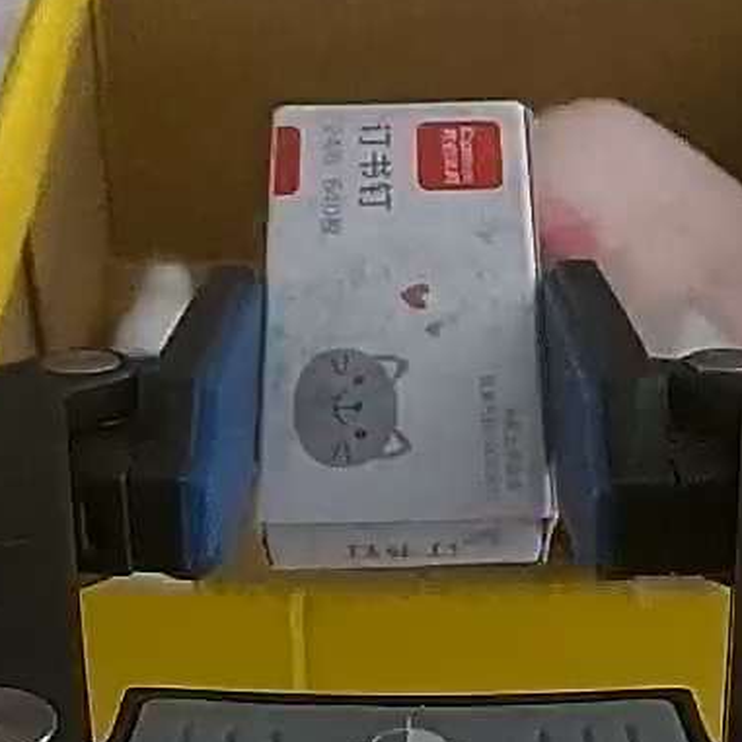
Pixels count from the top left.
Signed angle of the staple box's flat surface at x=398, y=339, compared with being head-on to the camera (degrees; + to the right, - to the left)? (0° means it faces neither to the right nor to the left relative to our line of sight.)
0
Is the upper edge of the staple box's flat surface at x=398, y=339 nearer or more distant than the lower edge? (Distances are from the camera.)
more distant
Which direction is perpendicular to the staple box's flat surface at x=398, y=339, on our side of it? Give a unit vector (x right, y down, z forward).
(-0.02, -0.45, -0.89)
